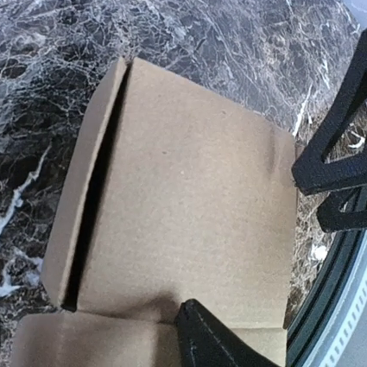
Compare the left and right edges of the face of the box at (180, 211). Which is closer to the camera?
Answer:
the left edge
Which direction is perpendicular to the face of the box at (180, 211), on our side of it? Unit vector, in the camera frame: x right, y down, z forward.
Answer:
x=0.51, y=-0.18, z=-0.84
